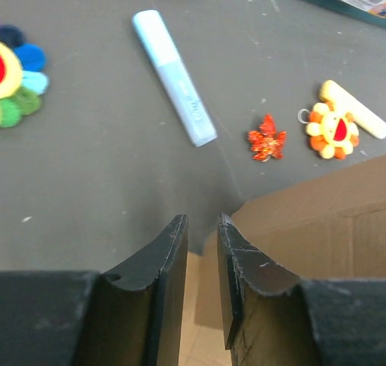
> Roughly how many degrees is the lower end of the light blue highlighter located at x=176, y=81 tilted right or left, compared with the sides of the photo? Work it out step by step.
Ends: lower x=207, y=142; upper x=141, y=11
Result: right by 27°
